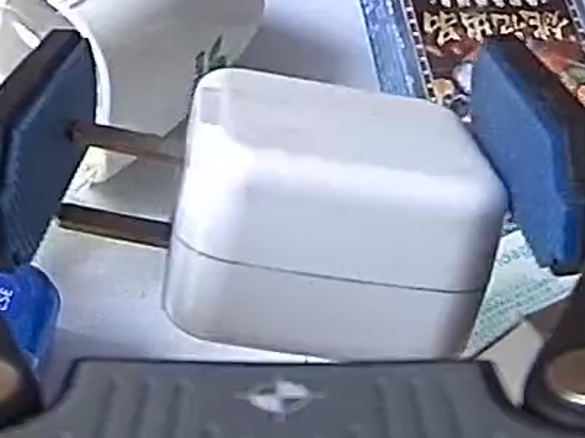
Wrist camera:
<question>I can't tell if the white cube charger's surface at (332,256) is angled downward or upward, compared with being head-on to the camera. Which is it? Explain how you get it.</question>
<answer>Normal (right, down, forward): [-0.07, 0.47, -0.88]
Result: Down.</answer>
